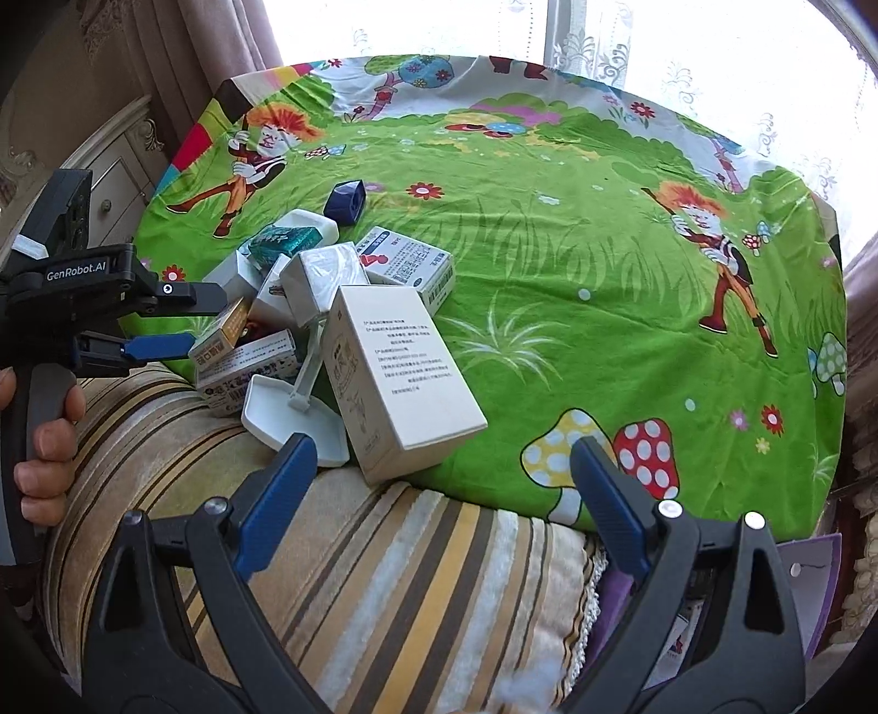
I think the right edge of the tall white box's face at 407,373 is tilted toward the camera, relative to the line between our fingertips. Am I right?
No
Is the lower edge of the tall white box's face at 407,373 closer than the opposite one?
Yes
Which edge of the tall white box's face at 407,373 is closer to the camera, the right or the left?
Left
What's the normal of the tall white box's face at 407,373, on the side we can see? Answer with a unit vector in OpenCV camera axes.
[0.44, -0.59, -0.68]
